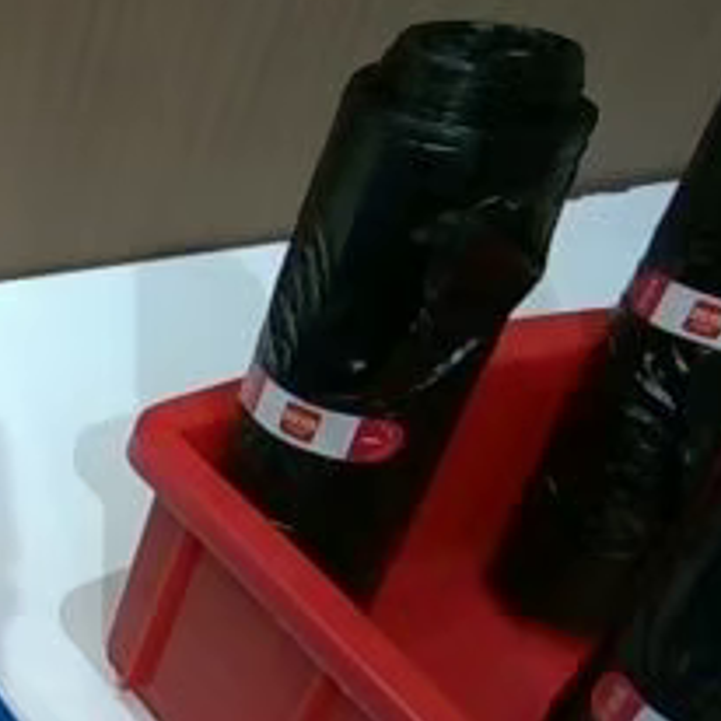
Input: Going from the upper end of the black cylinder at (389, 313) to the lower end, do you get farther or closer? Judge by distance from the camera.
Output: Farther
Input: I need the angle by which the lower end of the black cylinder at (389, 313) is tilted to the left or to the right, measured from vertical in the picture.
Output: 23° left
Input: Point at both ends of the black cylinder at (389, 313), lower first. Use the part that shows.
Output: (280, 570) and (511, 26)
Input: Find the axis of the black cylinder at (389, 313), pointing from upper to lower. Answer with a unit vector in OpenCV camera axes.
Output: x=-0.30, y=0.84, z=0.46
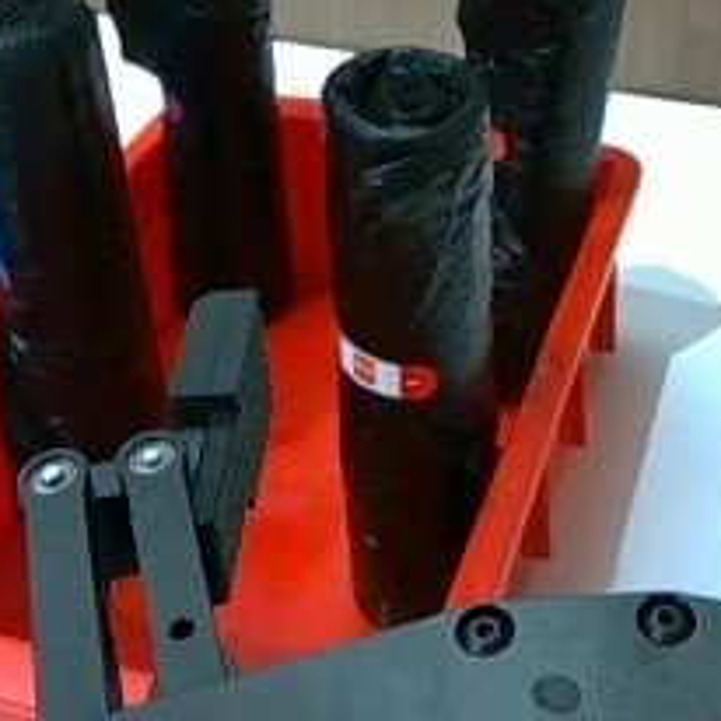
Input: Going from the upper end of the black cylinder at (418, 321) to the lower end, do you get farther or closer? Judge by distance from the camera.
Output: Farther
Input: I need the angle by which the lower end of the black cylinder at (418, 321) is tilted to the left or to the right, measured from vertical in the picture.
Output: 0°
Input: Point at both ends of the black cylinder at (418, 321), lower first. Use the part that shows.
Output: (417, 623) and (418, 50)
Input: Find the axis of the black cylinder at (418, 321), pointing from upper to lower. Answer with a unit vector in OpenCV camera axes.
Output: x=0.03, y=0.77, z=0.63
